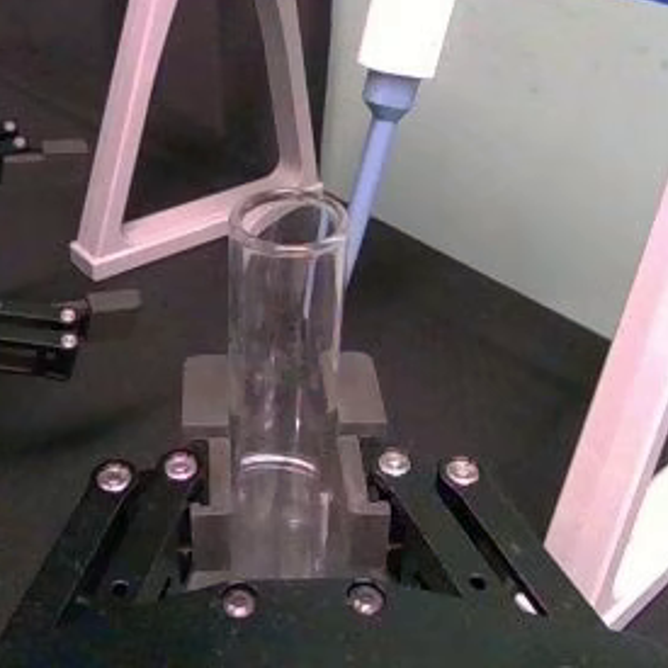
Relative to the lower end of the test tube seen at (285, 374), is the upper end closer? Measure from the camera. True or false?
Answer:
True
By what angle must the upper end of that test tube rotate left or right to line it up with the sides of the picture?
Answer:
Turn it right by 2°
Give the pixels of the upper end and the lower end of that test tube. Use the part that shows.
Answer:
(277, 190) and (293, 577)
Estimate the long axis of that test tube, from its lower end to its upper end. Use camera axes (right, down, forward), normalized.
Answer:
(-0.01, -0.90, -0.44)
